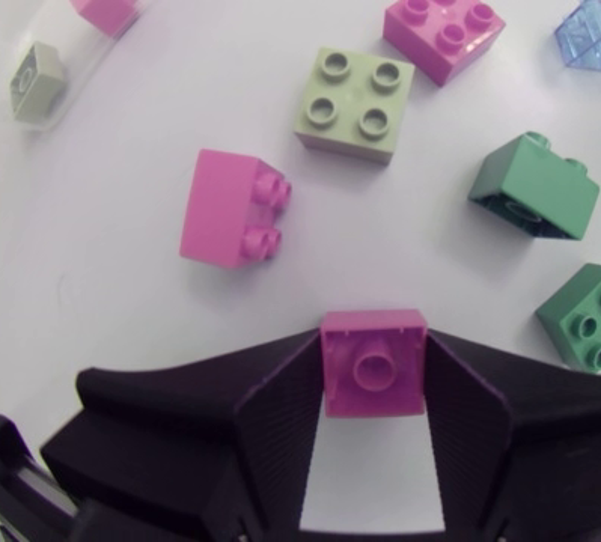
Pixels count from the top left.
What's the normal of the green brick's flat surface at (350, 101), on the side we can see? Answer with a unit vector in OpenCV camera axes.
(-0.18, 0.16, -0.97)
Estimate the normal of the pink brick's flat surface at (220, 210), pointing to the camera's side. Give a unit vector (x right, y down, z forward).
(-0.18, 0.10, -0.98)
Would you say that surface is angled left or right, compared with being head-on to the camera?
Left.
